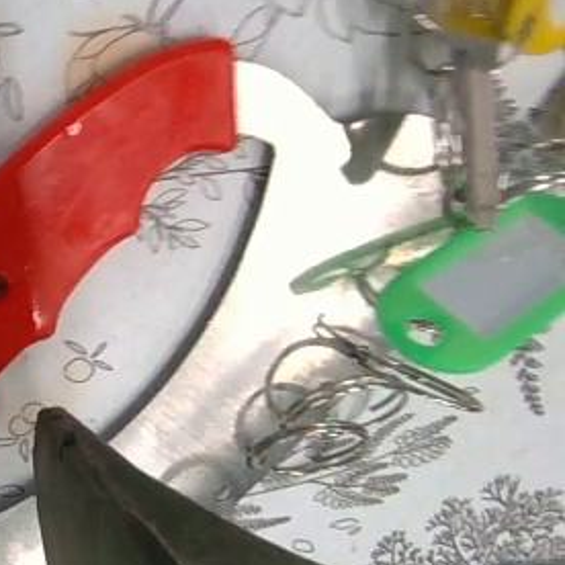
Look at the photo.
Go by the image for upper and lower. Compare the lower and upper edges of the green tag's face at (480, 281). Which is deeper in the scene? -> Upper
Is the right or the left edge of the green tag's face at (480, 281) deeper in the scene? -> Right
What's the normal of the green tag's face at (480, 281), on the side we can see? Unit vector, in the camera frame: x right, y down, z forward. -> (0.28, -0.60, -0.75)
